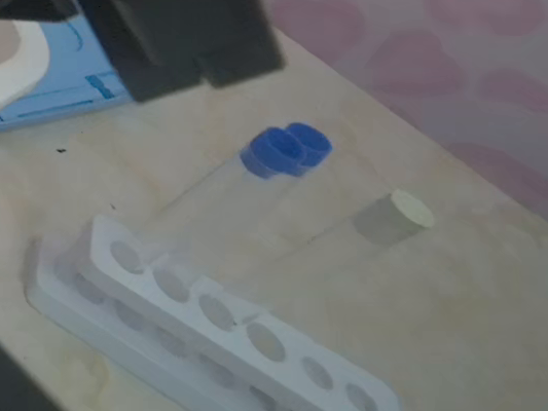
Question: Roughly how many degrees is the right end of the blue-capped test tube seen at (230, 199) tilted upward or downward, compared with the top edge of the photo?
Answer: 40 degrees up.

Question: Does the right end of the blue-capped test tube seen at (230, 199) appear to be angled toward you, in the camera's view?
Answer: Yes.

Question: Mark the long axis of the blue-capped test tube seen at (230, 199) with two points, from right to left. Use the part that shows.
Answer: (314, 128) and (152, 265)

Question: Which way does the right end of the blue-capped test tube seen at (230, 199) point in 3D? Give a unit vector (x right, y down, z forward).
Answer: [0.51, -0.50, -0.71]

